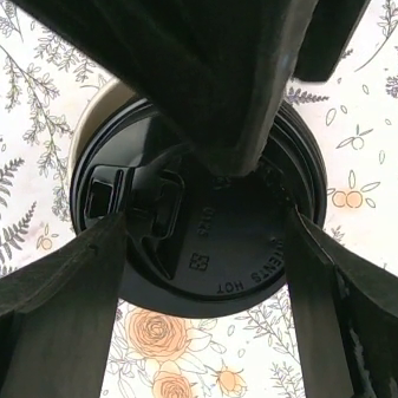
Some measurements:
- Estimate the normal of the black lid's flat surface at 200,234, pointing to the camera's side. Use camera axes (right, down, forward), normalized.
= x=-0.01, y=0.36, z=-0.93
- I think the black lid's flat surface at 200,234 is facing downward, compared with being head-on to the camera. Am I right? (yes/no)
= yes
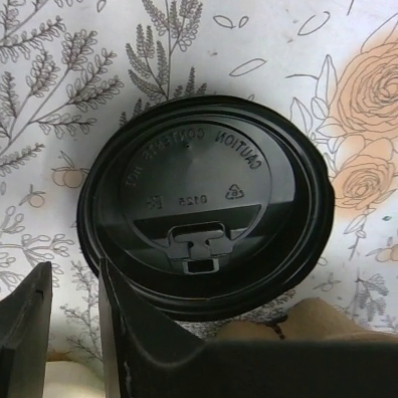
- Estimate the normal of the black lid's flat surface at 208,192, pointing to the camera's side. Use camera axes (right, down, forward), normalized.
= x=0.14, y=0.51, z=-0.85
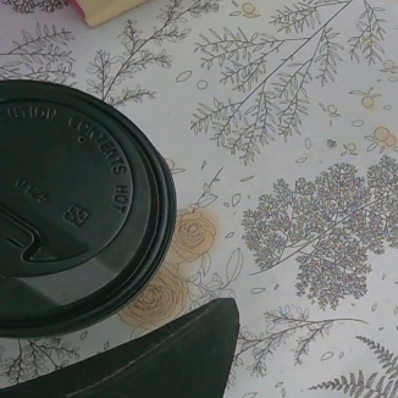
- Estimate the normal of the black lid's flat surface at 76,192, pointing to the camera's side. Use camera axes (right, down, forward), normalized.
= x=-0.06, y=-0.21, z=-0.98
